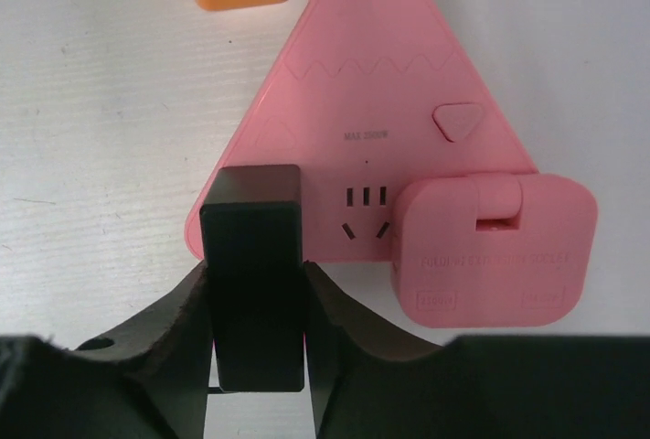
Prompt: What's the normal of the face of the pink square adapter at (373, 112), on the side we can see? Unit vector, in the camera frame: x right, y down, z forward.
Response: x=0.04, y=0.29, z=-0.96

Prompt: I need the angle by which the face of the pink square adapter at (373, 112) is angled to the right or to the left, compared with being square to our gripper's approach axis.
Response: 7 degrees left

